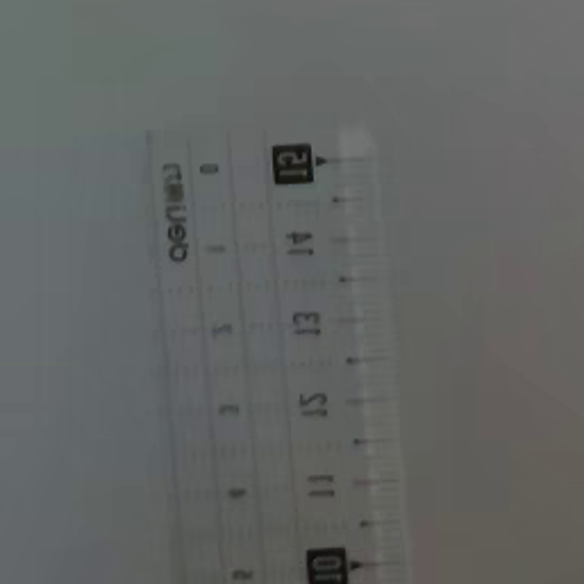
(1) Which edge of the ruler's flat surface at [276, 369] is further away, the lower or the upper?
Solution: lower
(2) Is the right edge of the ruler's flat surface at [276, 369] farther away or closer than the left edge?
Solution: closer
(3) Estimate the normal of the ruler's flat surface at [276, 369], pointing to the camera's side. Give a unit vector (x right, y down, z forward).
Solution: x=-0.55, y=0.17, z=-0.82
